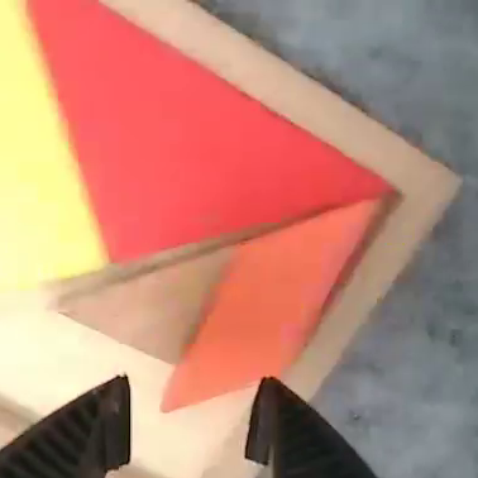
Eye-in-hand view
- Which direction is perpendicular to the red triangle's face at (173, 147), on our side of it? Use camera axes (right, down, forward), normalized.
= x=0.12, y=0.15, z=-0.98
